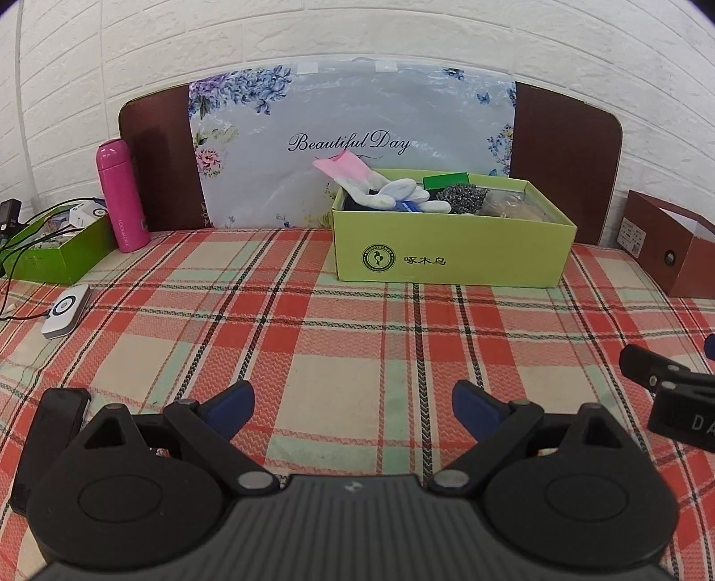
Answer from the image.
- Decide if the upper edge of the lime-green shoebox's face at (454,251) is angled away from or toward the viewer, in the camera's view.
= toward
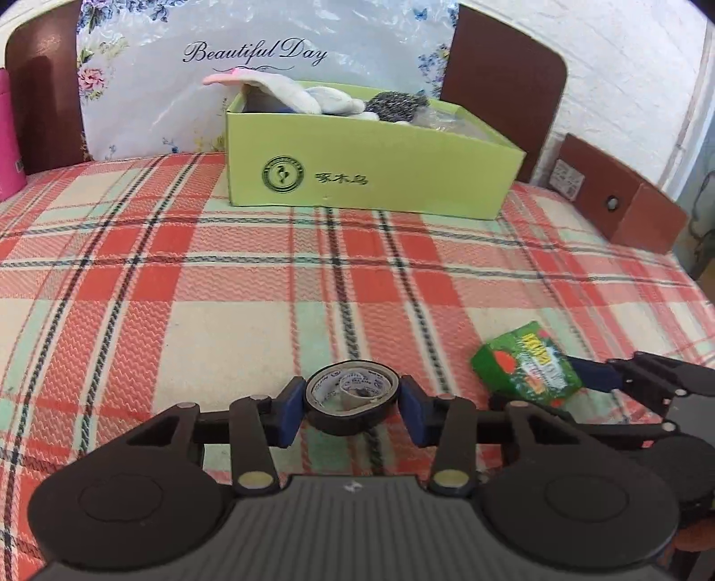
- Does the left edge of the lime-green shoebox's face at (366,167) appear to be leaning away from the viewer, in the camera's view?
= no
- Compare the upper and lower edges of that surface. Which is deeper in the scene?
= lower
